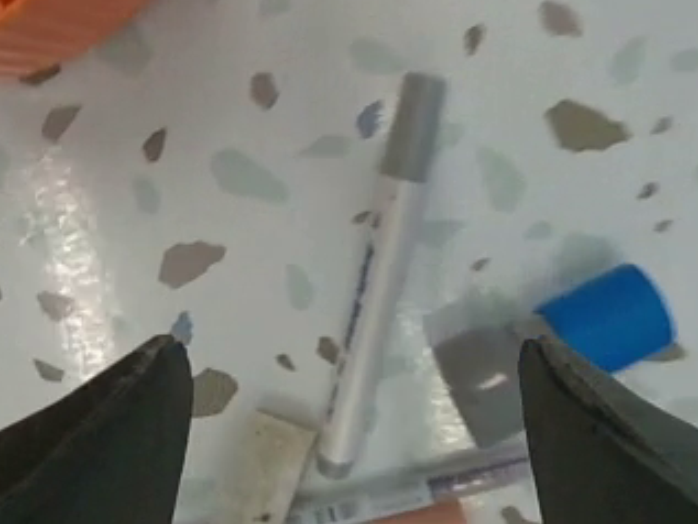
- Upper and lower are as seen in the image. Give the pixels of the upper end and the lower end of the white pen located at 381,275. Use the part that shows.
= 428,75 and 332,478
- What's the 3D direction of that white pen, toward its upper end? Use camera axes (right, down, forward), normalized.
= (0.22, -0.96, -0.19)
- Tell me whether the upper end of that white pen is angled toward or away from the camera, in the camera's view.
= toward the camera
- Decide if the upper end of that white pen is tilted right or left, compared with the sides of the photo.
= right
